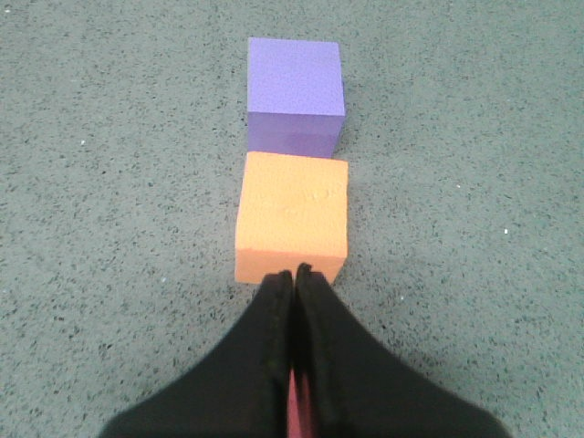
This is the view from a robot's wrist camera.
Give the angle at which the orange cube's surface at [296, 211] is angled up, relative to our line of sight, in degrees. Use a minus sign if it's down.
24

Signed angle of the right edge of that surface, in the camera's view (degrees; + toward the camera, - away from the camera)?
-6

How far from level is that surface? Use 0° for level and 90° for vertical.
1°

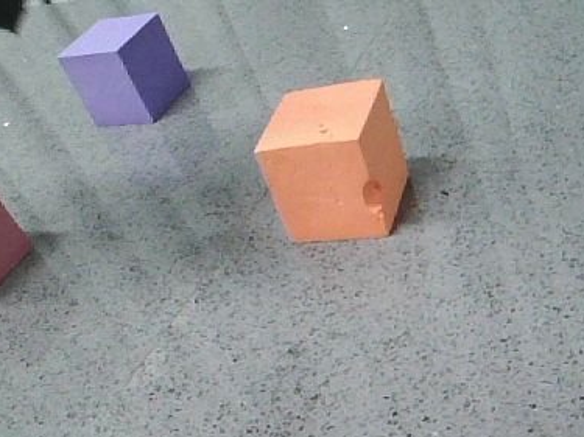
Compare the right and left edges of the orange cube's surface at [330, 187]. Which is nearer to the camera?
Right

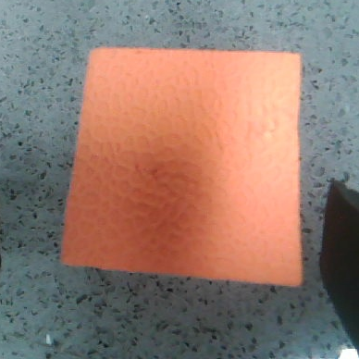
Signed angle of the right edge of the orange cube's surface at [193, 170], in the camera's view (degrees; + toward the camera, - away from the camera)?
3

